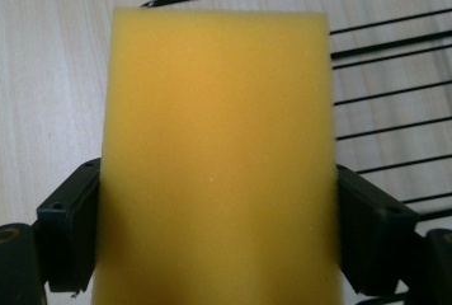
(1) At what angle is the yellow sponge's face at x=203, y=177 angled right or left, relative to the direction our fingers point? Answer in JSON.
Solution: {"direction": "right", "degrees": 1}
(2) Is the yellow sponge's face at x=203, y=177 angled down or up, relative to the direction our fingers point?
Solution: up
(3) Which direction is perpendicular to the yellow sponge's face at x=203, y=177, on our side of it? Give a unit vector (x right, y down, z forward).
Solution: x=0.18, y=-0.03, z=-0.98
